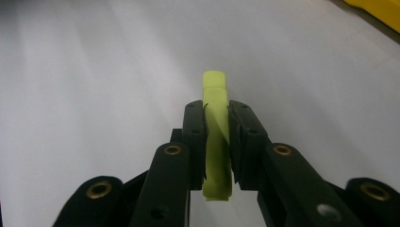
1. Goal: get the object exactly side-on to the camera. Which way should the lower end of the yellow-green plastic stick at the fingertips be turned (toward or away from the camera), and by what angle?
turn it away from the camera by 27°
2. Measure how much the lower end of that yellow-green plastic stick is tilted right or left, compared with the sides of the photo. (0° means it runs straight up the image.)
right by 3°
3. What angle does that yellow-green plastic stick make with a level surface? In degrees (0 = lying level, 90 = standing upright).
6°
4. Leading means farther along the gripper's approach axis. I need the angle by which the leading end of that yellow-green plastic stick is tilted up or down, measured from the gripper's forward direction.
up by 41°
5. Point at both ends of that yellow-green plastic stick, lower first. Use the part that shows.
221,200 and 214,71
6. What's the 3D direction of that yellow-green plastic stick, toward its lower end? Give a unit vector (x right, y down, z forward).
x=0.00, y=0.86, z=-0.51
